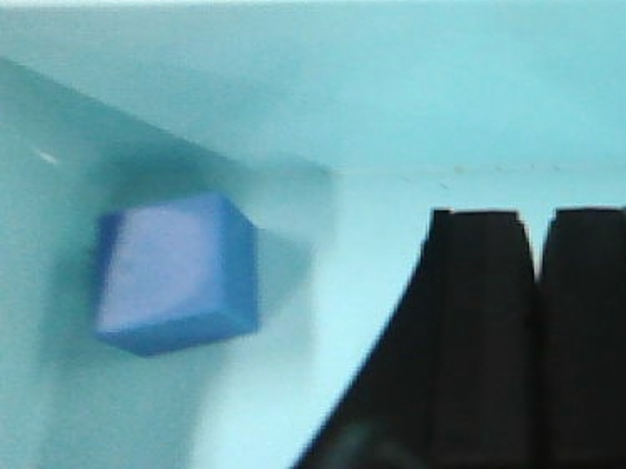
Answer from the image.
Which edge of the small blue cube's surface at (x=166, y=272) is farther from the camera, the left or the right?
Left
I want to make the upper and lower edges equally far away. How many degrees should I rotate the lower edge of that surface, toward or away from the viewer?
Turn it 18 deg away from the viewer
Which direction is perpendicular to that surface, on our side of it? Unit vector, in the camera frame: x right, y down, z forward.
x=-0.24, y=-0.31, z=-0.92
